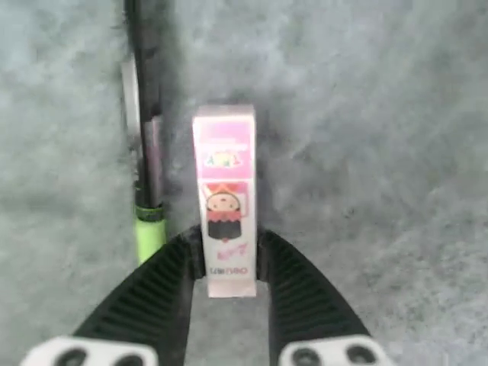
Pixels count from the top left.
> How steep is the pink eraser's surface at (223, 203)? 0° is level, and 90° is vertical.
6°
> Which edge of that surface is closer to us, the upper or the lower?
The upper edge
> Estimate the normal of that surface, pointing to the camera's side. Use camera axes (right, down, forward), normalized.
x=-0.05, y=0.53, z=-0.85
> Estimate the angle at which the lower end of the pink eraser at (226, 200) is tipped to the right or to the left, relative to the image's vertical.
4° to the right
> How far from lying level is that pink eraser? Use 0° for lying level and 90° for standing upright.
6°
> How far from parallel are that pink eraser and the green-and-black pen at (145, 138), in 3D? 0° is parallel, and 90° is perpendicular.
9°
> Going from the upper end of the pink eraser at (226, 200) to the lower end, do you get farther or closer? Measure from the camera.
Farther
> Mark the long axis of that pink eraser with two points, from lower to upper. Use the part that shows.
(232, 298) and (220, 105)
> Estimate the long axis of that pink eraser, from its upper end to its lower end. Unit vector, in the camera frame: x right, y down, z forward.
x=0.02, y=0.85, z=0.53
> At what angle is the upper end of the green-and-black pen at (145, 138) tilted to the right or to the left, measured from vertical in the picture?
3° to the left
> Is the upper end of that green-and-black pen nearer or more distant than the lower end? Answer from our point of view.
Nearer
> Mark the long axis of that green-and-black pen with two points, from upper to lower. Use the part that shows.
(139, 0) and (151, 262)
